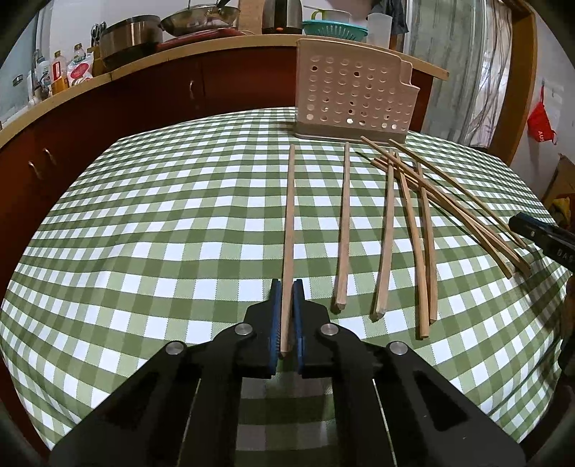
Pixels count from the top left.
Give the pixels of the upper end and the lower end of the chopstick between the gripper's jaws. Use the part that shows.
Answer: column 292, row 144 and column 284, row 356
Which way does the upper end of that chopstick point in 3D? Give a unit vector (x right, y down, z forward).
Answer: x=0.03, y=-0.71, z=0.70
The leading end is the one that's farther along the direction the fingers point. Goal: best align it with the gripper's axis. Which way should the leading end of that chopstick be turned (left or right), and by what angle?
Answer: turn it left by 2°
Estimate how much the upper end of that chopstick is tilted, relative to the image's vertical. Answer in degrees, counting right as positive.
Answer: 2
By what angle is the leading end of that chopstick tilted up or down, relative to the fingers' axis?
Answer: up by 30°
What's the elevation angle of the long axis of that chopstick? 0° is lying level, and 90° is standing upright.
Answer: 1°
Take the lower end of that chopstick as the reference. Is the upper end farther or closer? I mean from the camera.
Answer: farther
